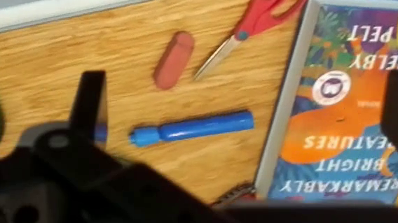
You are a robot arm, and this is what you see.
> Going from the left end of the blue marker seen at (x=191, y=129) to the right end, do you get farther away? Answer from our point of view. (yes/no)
Yes.
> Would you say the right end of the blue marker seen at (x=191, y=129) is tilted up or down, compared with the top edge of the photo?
Up.
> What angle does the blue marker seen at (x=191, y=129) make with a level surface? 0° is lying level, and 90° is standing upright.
0°.
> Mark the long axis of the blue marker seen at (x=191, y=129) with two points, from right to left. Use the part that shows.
(x=253, y=118) and (x=129, y=139)
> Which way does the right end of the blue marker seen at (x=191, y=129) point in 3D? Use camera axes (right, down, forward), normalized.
(0.97, -0.16, 0.16)
